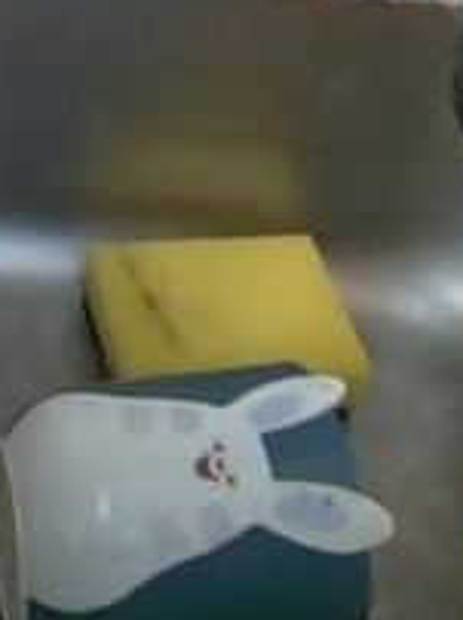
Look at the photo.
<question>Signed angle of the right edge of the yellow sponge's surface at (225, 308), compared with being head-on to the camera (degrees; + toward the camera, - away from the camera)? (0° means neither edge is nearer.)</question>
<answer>-15</answer>
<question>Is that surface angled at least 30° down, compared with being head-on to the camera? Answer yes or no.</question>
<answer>no</answer>
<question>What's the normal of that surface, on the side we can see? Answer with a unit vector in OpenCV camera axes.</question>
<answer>(0.21, -0.60, -0.77)</answer>
